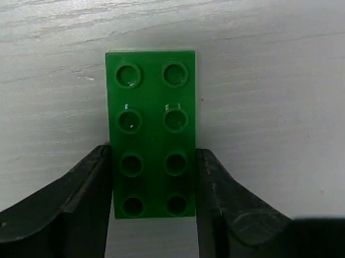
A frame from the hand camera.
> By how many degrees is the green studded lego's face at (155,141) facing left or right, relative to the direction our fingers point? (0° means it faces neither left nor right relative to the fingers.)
3° right.
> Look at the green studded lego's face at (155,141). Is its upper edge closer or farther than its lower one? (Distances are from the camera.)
Closer.
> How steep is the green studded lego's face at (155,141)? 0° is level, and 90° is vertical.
1°.
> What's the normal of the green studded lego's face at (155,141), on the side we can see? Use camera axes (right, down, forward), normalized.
[0.04, 0.26, -0.96]
